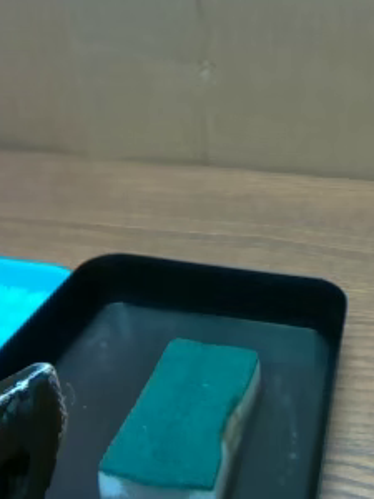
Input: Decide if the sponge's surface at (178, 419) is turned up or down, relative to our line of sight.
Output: up
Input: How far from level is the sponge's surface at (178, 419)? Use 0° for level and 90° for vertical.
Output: 1°
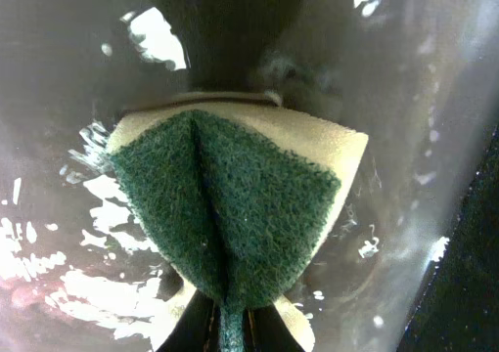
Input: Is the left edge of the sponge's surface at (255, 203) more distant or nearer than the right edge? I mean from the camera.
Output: more distant
